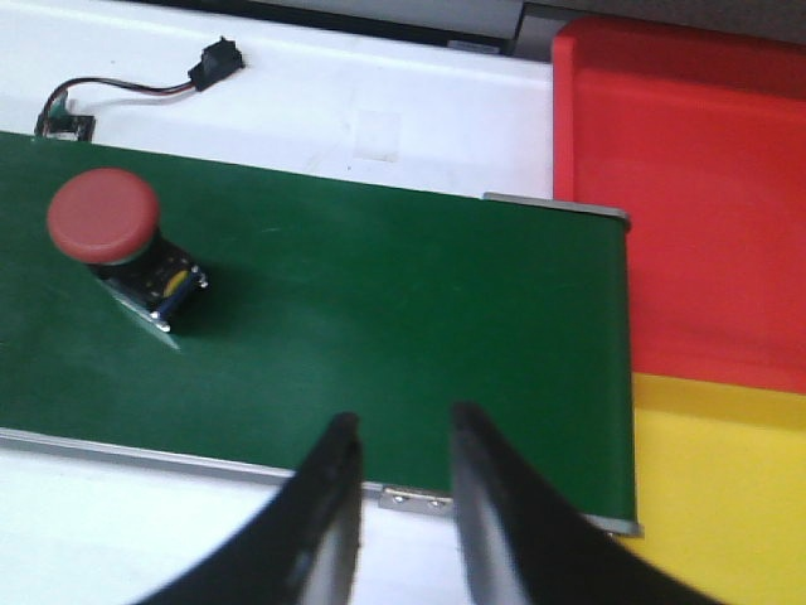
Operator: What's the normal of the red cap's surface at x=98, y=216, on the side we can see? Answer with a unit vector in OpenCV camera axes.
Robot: x=0.11, y=-0.29, z=-0.95
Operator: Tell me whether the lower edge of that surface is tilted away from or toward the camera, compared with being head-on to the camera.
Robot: Toward the camera.
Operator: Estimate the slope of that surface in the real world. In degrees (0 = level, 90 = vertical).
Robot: 5°.
